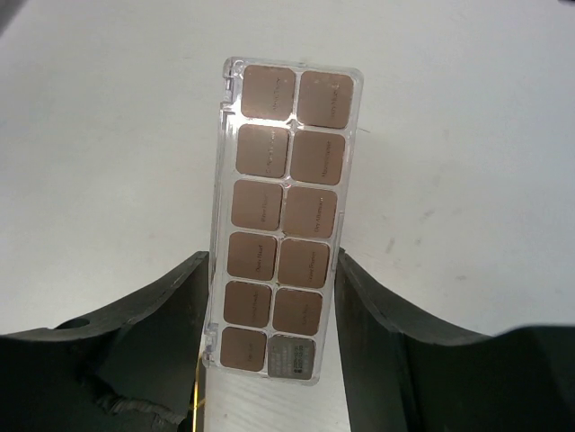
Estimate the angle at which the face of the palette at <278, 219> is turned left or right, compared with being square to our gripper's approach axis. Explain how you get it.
Normal (right, down, forward): (-0.07, 0.17, -0.98)
Fingers: (0.01, -0.77, 0.64)
Result: 5° left
